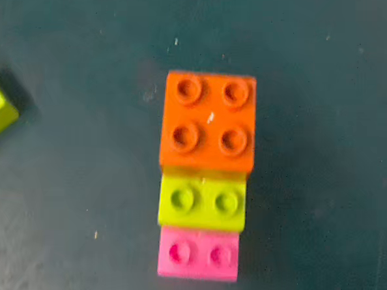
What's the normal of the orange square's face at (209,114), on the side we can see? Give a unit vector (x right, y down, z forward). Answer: [0.06, -0.25, -0.97]
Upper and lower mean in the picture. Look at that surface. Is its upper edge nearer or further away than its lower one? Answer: Further away
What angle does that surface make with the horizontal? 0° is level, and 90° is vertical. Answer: 3 degrees
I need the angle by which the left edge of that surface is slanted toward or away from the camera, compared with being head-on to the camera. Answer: Toward by 6 degrees
